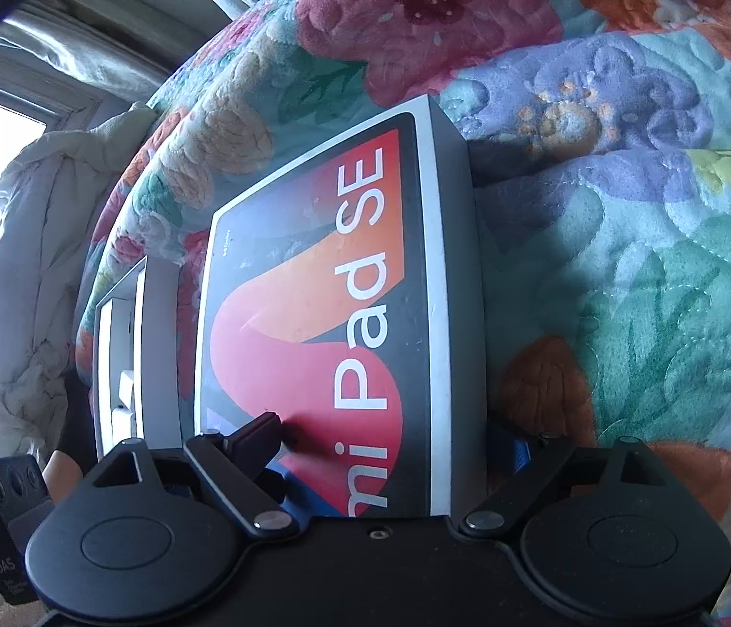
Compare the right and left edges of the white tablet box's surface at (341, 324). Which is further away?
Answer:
left
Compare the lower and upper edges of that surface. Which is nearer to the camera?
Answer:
lower
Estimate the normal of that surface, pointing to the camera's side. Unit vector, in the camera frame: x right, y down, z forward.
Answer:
x=-0.59, y=-0.19, z=-0.78
